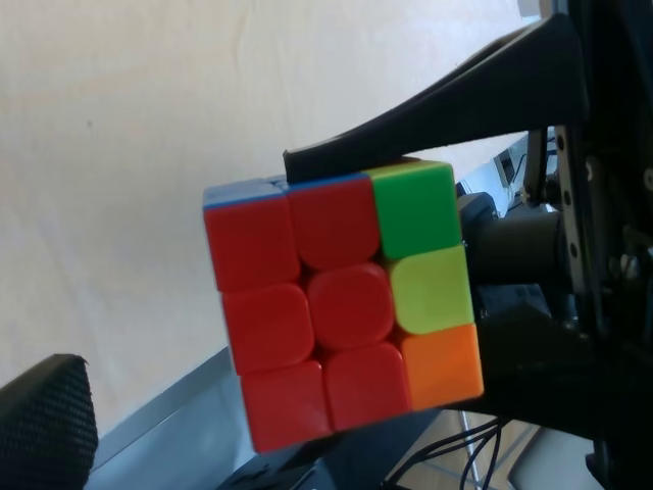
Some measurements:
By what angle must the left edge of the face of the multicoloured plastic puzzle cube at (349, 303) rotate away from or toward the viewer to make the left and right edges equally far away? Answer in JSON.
{"turn": "away", "degrees": 9}

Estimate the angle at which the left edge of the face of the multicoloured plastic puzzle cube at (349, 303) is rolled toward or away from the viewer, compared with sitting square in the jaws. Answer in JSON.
{"direction": "toward", "degrees": 7}

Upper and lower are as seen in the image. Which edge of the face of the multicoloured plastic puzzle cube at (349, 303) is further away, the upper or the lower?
lower

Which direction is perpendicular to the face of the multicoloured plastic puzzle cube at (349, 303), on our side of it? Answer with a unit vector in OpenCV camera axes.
[0.12, 0.15, -0.98]

